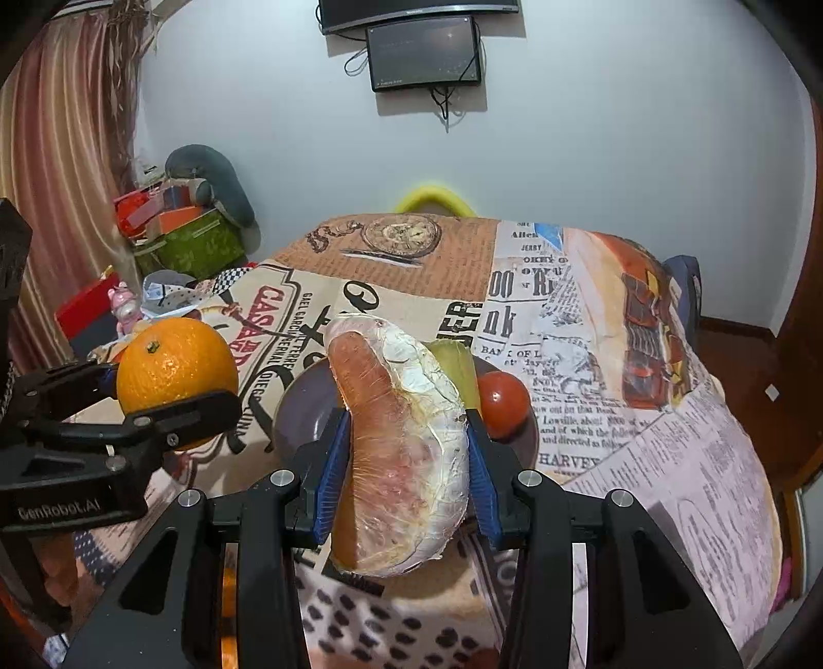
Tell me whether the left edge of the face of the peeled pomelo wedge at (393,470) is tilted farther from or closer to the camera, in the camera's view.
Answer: farther
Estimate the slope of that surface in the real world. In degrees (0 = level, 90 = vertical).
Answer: 33 degrees
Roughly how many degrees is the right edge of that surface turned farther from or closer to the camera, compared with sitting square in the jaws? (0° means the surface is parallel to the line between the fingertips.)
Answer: 25 degrees closer
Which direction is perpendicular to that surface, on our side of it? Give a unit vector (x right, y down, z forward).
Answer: [-0.40, -0.38, -0.84]
